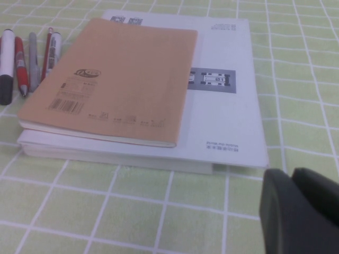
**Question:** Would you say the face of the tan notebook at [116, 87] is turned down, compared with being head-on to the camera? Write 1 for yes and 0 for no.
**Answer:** 0

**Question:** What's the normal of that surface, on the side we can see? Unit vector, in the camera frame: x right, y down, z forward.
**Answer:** x=0.07, y=-0.73, z=-0.68

